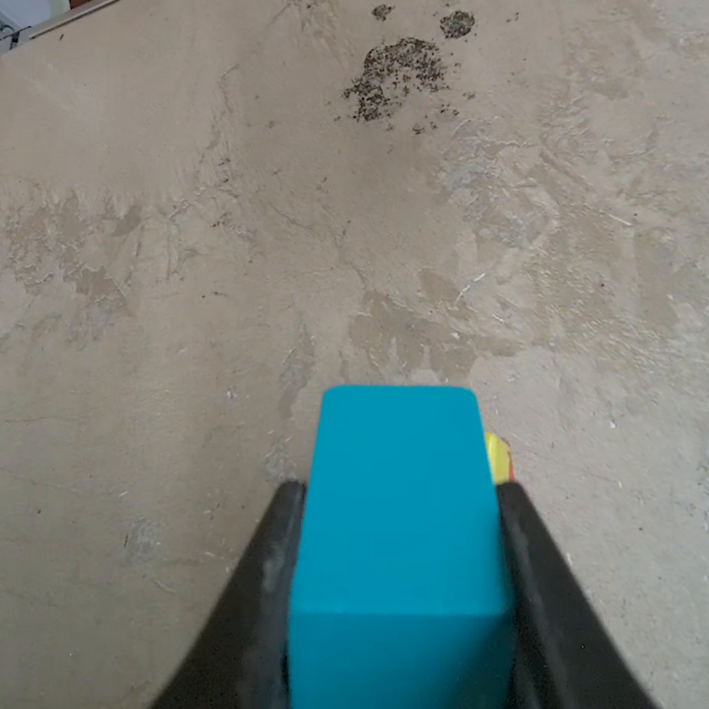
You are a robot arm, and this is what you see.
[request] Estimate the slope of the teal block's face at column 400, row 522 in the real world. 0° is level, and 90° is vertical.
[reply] 44 degrees
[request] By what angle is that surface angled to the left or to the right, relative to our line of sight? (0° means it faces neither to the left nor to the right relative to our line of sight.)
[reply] 2 degrees to the right
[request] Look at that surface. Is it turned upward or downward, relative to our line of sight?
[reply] upward
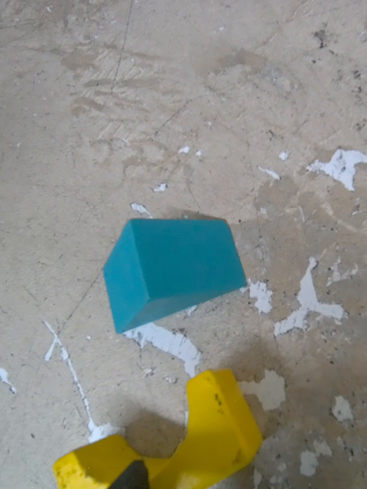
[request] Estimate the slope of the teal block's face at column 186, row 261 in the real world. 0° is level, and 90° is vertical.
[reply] 43 degrees
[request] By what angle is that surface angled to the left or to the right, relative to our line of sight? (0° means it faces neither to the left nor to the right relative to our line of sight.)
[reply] 25 degrees to the right
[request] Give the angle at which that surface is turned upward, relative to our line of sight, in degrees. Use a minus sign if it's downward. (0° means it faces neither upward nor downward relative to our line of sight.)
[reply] 28
